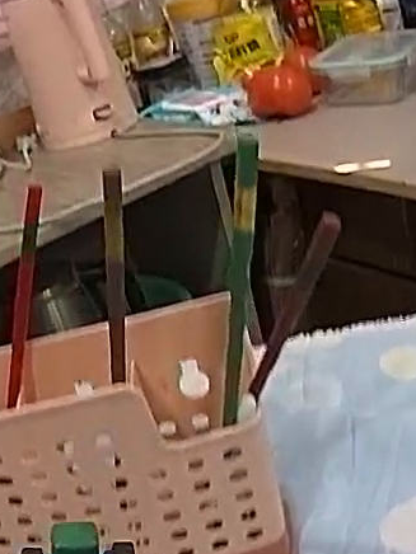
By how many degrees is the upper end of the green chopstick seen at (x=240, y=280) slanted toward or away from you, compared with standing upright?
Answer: Toward by 6°.
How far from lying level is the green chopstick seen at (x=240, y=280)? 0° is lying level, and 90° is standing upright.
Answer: 73°.
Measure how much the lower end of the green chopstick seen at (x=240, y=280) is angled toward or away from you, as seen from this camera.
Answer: Away by 33°.
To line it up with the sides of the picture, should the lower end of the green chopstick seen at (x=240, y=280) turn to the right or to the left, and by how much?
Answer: Turn it right by 4°.
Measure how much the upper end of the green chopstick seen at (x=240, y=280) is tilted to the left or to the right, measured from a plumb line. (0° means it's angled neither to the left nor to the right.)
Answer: Right by 16°.
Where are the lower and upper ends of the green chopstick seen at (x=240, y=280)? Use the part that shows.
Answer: (x=229, y=426) and (x=247, y=133)
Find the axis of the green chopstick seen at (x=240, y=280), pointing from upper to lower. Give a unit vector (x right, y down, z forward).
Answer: (-0.03, 0.85, 0.52)
